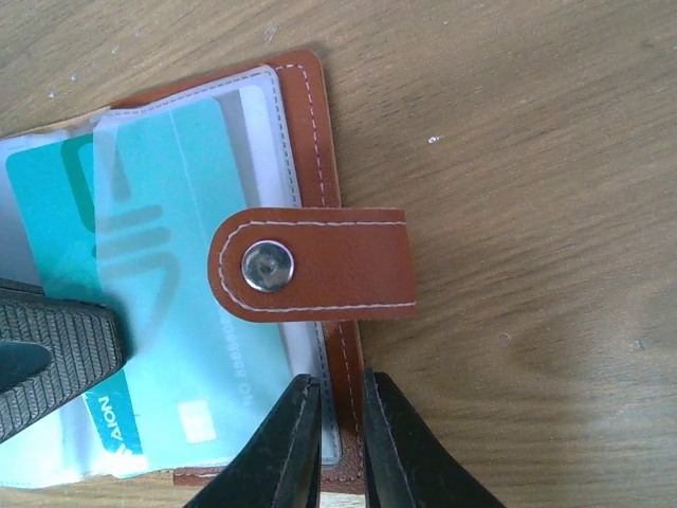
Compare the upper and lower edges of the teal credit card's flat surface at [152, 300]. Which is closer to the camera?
The upper edge
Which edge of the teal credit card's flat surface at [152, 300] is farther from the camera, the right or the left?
The left edge
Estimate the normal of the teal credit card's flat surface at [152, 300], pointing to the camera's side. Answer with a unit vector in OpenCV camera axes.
x=-0.21, y=0.13, z=-0.97
